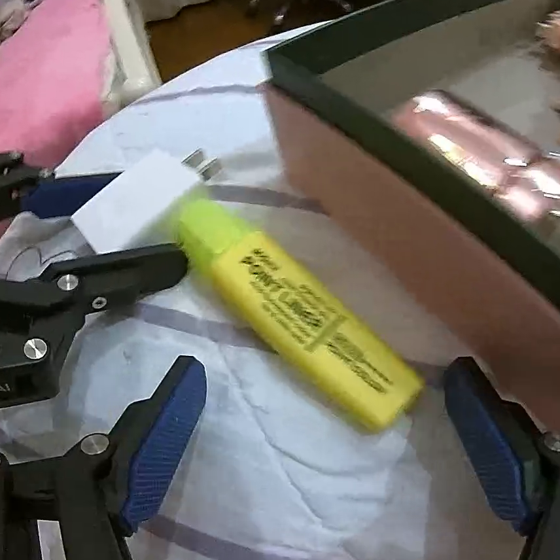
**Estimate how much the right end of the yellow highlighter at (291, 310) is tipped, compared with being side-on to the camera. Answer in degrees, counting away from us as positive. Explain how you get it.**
Ends: right (402, 413); left (183, 202)
Axis, left to right (right, down, forward): (0.66, 0.62, -0.42)
Result: -24

